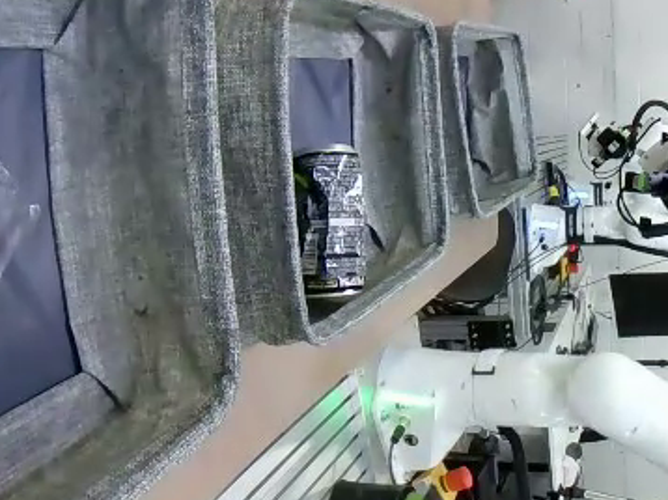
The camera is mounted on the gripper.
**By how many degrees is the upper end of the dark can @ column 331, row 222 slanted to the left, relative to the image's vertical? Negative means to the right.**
6

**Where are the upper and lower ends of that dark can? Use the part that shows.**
column 323, row 146 and column 340, row 296

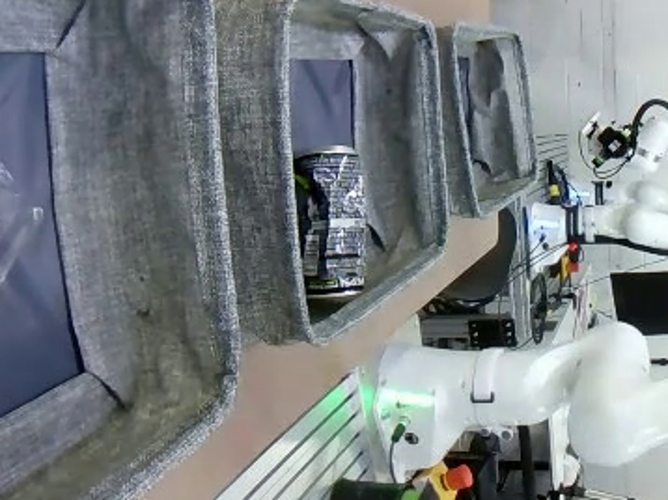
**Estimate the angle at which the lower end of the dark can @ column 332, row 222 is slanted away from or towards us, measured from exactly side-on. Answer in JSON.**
{"direction": "towards", "degrees": 4}

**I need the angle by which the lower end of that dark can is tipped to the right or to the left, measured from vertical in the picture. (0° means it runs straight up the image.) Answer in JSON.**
{"direction": "right", "degrees": 1}

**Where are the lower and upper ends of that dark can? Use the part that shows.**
column 334, row 298 and column 332, row 146

